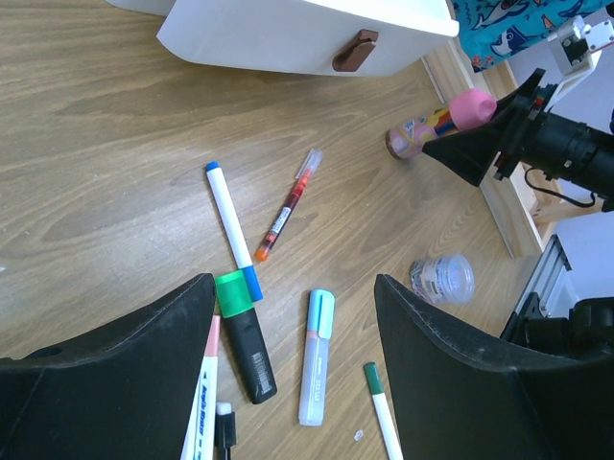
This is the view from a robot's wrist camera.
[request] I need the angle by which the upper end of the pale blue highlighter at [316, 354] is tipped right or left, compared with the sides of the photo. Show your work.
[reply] Ends: upper [323, 289]; lower [309, 426]
Result: Right by 6 degrees.
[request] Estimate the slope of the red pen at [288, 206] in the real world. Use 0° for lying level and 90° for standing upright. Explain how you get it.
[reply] Ends: lower [258, 262]; upper [318, 149]
Axis, upper to lower (right, down, forward): (-0.36, 0.75, -0.55)
Up: (0.62, -0.23, -0.75)
Result: 1 degree.
